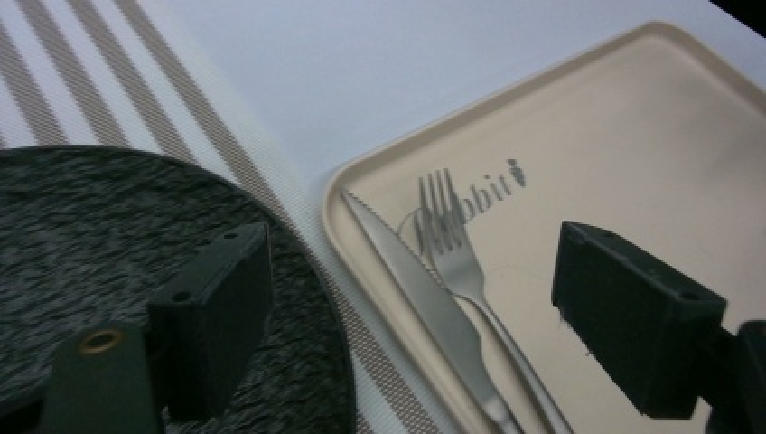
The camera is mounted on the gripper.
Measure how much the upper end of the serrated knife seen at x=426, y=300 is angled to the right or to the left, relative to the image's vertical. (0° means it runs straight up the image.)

35° left.

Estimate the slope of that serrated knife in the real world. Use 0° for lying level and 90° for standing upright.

1°.

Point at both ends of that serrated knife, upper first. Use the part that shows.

x=348, y=186 and x=518, y=433

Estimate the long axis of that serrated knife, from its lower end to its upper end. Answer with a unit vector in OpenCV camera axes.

[-0.55, -0.79, 0.28]

